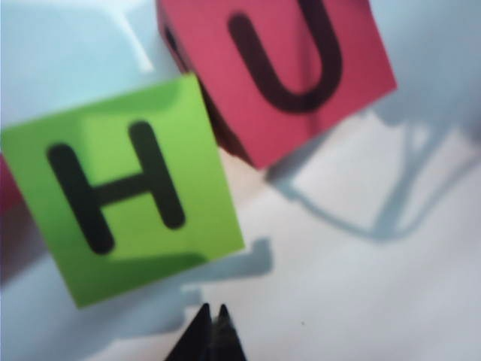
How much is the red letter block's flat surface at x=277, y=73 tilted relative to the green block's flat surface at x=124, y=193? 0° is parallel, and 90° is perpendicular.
0 degrees
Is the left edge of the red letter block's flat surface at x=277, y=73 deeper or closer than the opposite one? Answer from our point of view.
closer
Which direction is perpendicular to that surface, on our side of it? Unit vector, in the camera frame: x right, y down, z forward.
(0.21, 0.22, -0.95)
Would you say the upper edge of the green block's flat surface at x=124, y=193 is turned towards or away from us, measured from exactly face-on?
towards us
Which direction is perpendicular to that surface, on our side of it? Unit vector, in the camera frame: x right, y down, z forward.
(0.22, 0.22, -0.95)
